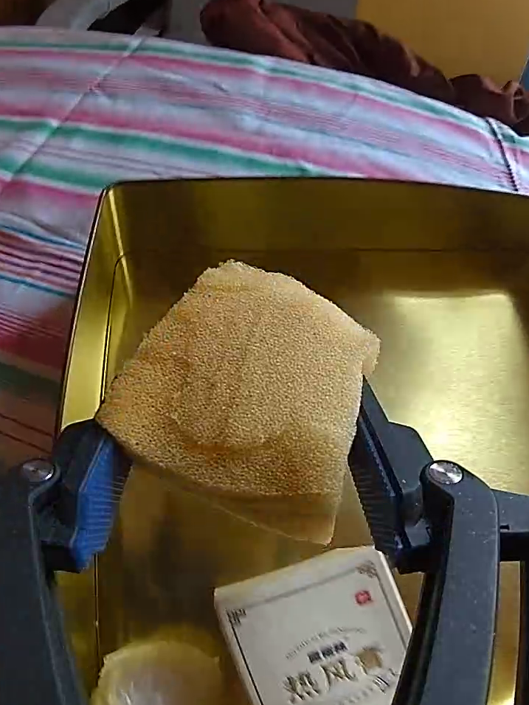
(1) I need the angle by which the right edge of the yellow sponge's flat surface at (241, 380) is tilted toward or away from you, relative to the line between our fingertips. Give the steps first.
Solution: Normal (right, down, forward): x=0.03, y=-0.58, z=-0.81
Line between the fingertips: x=1.00, y=0.00, z=0.07
Result: 2 deg toward.
